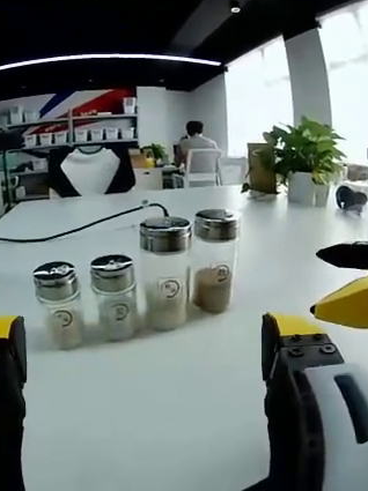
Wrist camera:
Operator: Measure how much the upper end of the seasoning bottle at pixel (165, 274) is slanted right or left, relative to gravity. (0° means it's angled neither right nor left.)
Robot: 1 degree left
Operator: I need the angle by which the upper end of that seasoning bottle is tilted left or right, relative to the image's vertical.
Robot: 1 degree left
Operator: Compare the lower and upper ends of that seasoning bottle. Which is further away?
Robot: Lower
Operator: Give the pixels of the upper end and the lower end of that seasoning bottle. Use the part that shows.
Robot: (163, 217) and (165, 329)
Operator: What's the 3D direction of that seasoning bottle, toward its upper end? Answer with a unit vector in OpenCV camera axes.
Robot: x=-0.01, y=-0.95, z=-0.32
